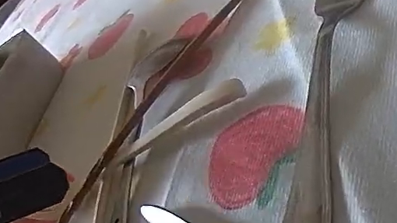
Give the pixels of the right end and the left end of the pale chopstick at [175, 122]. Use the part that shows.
[241, 81] and [112, 165]
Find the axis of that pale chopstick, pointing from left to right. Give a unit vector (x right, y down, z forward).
[0.77, -0.46, -0.44]
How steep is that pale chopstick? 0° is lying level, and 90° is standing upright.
3°.
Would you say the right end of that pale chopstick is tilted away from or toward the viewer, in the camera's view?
Toward the viewer.
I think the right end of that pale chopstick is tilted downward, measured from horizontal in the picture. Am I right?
No.
